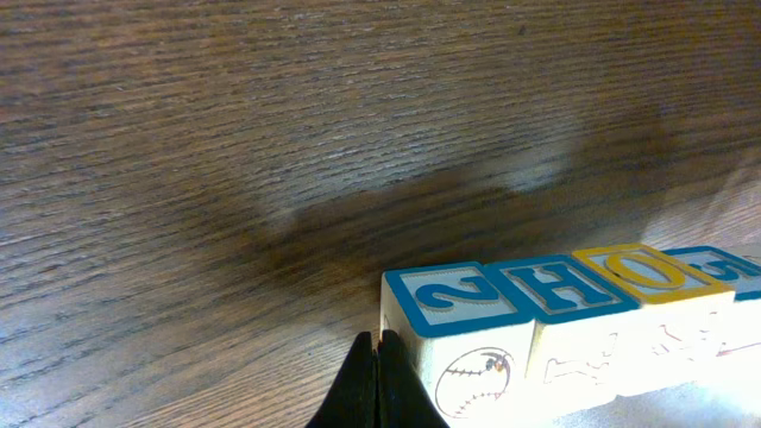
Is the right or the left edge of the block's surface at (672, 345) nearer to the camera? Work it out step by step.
Normal (right, down, forward): x=0.28, y=0.33, z=-0.90
Result: Left.
